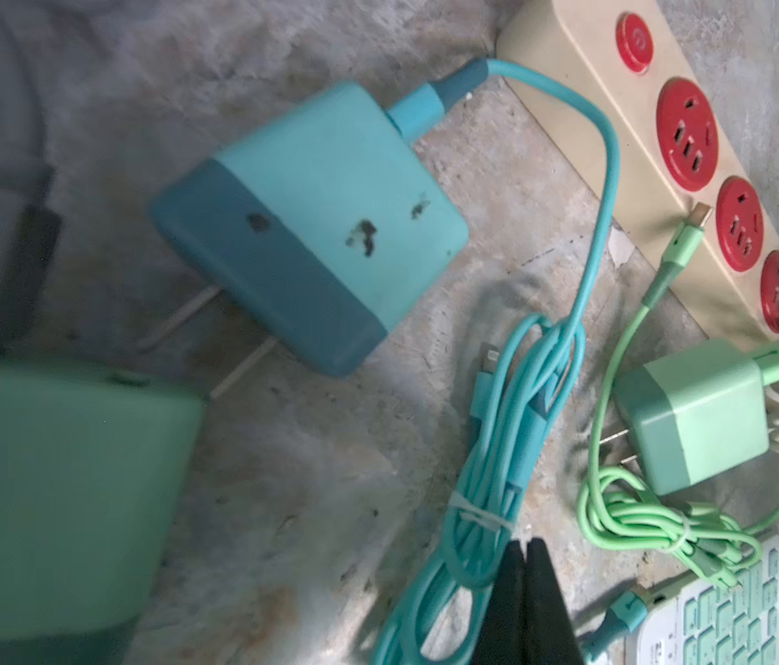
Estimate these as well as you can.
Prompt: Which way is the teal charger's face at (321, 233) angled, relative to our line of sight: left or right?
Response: Right.

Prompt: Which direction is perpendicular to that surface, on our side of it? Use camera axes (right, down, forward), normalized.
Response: x=0.29, y=0.01, z=-0.96

